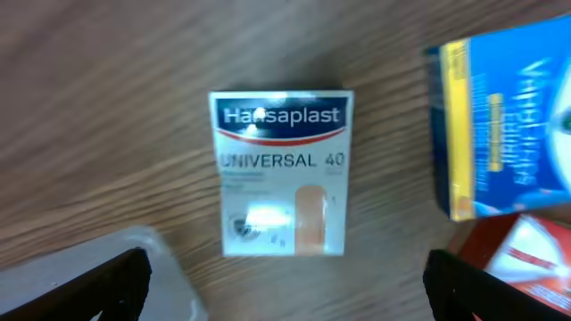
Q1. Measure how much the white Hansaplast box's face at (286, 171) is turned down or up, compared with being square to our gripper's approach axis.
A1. 7° up

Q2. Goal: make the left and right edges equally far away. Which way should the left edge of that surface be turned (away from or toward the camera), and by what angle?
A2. turn it 1° away from the camera

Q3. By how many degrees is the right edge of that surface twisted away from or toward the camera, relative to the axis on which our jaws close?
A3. 1° away

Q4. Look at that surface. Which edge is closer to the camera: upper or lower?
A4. upper

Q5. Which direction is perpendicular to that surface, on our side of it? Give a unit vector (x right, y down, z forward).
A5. (0.01, 0.30, -0.95)

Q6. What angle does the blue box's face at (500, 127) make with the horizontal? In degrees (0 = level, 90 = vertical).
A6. 2°

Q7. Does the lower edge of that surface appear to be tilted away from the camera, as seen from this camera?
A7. yes

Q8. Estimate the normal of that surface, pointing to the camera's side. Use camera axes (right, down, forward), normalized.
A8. (-0.07, 0.33, -0.94)

